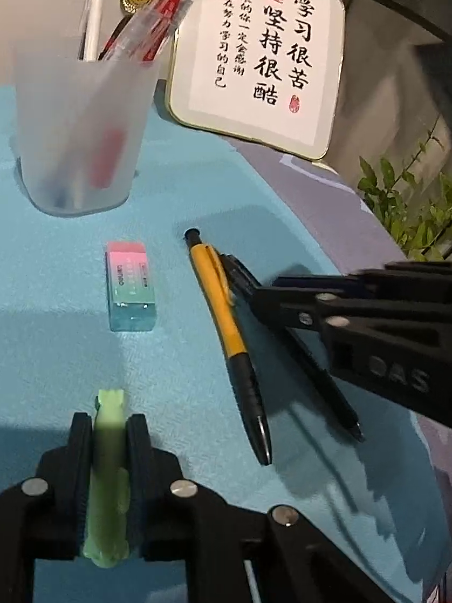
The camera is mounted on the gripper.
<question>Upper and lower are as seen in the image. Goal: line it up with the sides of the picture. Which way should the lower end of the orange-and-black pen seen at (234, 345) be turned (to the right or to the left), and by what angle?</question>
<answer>Turn it 17 deg left</answer>
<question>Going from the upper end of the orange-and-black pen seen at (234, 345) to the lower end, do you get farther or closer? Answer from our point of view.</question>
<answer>Closer</answer>
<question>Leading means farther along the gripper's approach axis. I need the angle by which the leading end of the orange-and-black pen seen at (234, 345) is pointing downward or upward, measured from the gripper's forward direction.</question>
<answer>49 deg up</answer>
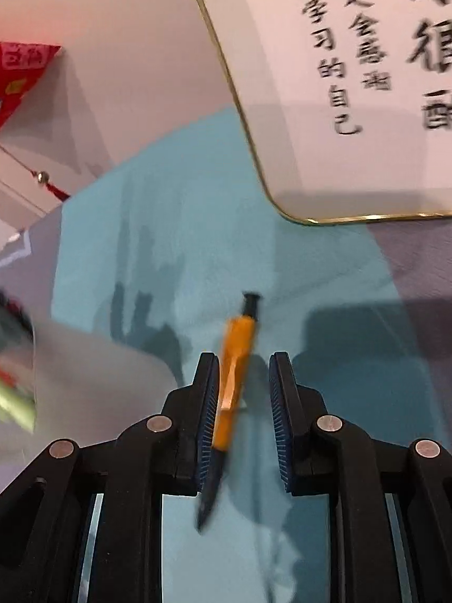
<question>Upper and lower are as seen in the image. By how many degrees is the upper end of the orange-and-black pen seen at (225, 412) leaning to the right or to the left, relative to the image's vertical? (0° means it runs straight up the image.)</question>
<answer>10 deg right</answer>
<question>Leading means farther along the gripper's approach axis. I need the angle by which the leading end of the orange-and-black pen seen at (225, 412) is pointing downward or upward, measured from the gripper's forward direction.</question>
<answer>60 deg up</answer>
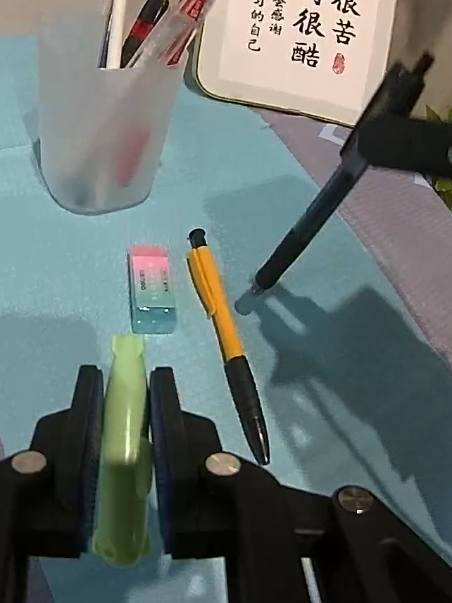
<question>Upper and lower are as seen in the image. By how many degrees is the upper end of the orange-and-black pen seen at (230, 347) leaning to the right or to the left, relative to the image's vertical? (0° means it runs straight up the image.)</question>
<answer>18 deg left</answer>
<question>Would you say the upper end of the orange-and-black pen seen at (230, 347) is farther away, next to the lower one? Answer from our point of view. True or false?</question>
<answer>True</answer>
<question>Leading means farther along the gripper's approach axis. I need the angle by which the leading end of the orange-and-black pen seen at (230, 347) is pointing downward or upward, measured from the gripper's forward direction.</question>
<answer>42 deg up</answer>
